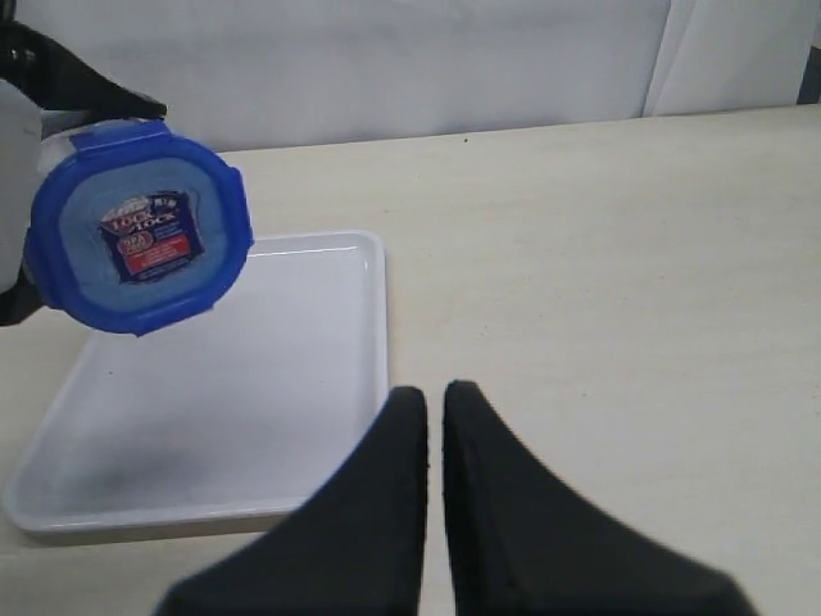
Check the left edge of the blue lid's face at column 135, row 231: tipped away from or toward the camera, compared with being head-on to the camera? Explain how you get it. Normal (right, down, forward): [0.58, 0.46, -0.68]
Result: toward the camera
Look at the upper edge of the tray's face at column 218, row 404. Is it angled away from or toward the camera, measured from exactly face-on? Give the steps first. Normal (right, down, forward): [-0.04, -0.79, -0.61]
Result: away from the camera
